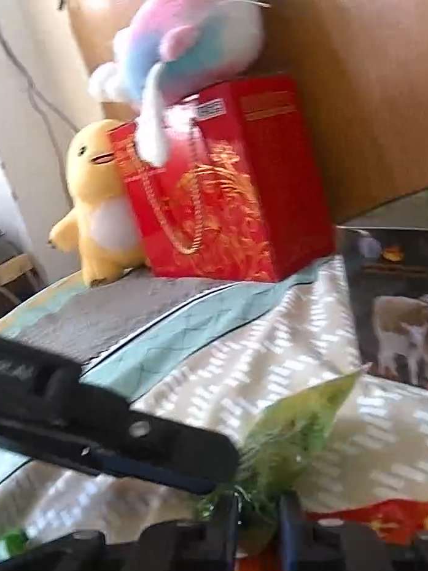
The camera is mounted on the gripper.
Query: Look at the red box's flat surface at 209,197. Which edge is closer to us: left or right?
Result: Right
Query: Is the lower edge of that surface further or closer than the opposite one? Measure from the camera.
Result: Further
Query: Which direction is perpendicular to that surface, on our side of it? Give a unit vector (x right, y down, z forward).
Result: (-0.69, 0.40, -0.60)
